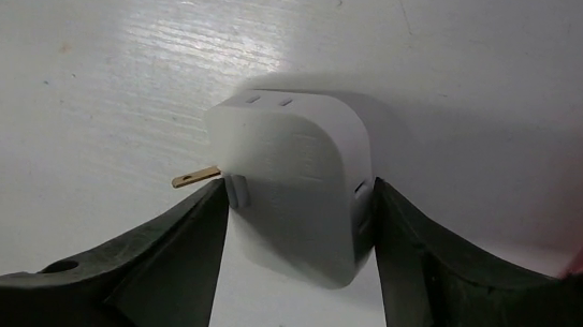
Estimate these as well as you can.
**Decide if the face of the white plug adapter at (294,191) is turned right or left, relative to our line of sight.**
Left.

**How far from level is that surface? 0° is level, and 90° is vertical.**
12 degrees.

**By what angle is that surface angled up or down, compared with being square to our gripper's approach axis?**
Up by 21 degrees.

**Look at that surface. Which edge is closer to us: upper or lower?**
Upper.

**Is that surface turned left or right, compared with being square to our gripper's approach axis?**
Left.

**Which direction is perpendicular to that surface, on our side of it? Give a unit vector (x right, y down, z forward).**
[-0.42, 0.50, -0.76]

